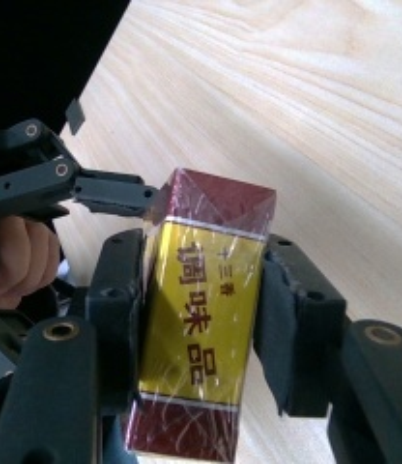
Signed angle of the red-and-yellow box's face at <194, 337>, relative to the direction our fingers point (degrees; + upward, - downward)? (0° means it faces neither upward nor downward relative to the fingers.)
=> 27
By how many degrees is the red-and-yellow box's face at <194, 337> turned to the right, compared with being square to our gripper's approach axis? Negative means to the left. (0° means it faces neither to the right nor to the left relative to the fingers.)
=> 5
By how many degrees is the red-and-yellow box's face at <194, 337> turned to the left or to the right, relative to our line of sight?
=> right by 10 deg
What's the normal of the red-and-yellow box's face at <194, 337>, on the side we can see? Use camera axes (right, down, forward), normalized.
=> x=0.19, y=-0.16, z=-0.97
